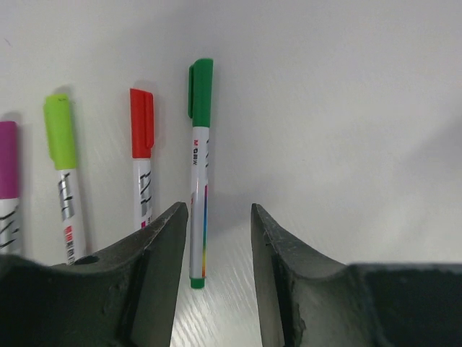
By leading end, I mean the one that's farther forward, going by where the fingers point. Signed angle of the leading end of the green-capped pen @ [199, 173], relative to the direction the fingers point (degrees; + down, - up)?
-45
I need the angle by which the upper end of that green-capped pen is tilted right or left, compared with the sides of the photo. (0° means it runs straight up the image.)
right by 1°
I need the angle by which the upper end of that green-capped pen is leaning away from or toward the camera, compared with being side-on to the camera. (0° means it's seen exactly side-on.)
toward by 5°
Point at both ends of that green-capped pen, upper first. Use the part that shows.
[201, 57] and [197, 288]
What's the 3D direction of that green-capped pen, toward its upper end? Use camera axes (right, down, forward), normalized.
(0.02, -1.00, -0.07)
